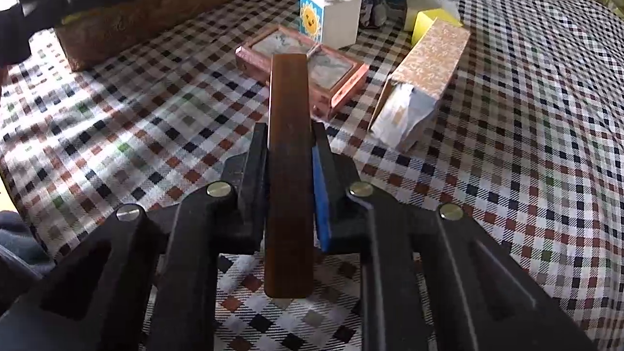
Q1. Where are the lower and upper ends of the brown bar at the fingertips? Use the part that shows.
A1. <290, 298> and <288, 54>

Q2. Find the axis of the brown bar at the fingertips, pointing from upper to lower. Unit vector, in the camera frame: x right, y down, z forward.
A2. (0.04, 0.96, -0.28)

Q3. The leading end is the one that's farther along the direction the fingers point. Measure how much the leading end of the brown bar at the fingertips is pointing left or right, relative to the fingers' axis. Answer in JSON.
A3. {"direction": "none", "degrees": 0}

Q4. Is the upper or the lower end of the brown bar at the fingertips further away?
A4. Upper.

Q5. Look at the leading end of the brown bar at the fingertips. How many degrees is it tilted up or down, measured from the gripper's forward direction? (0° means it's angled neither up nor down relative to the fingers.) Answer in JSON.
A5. {"direction": "up", "degrees": 36}

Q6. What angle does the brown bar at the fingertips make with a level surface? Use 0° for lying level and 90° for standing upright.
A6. 13 deg.

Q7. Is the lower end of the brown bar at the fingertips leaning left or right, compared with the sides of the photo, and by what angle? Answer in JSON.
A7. {"direction": "none", "degrees": 0}

